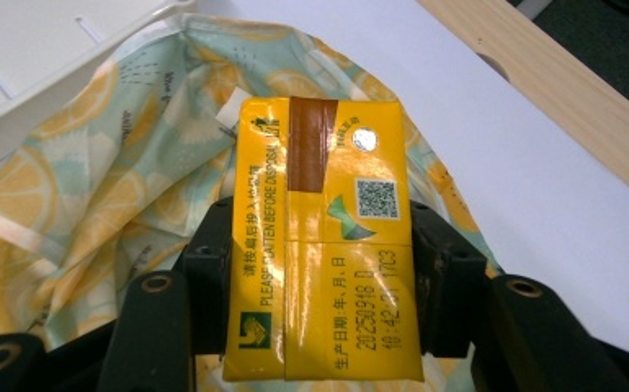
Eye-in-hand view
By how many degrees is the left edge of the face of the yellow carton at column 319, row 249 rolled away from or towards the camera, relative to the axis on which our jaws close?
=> 1° towards.
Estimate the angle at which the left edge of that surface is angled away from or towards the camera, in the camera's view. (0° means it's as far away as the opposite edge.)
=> 7° towards.
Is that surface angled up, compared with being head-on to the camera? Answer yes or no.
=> Yes.
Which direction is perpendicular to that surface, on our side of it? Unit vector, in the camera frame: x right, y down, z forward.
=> [0.11, -0.29, -0.95]
